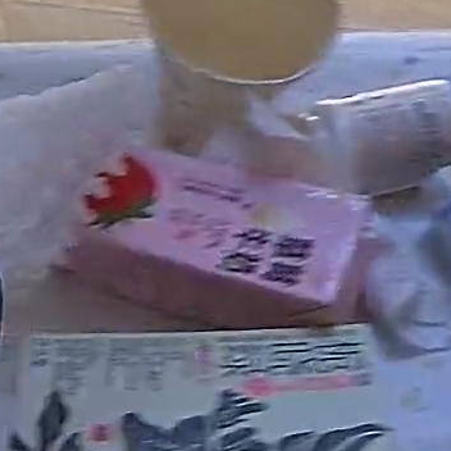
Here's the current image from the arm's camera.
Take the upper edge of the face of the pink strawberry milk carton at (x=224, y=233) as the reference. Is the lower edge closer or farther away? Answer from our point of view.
closer
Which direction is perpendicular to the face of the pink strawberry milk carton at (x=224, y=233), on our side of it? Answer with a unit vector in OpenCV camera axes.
(-0.07, -0.59, -0.80)
